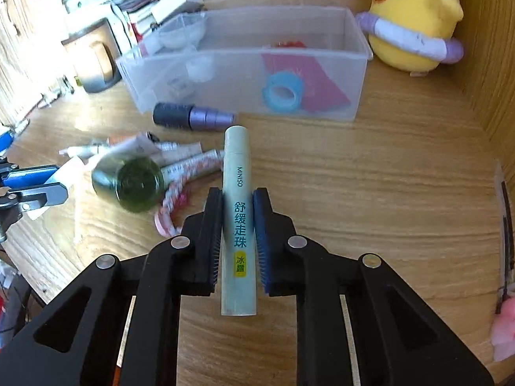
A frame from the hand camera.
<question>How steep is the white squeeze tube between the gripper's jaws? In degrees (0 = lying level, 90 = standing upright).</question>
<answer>9°</answer>
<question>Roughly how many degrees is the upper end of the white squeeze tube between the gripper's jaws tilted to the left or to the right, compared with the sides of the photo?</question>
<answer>1° left</answer>
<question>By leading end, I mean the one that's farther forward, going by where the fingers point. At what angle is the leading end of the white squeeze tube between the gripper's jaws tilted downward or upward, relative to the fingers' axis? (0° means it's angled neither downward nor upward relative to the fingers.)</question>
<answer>37° up</answer>
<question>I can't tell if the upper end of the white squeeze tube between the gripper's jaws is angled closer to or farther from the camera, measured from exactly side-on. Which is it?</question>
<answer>farther</answer>
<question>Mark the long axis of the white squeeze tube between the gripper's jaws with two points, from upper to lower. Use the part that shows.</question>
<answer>(236, 126) and (239, 315)</answer>
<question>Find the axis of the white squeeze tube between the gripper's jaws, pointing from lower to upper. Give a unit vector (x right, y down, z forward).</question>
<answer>x=-0.06, y=-0.91, z=0.41</answer>
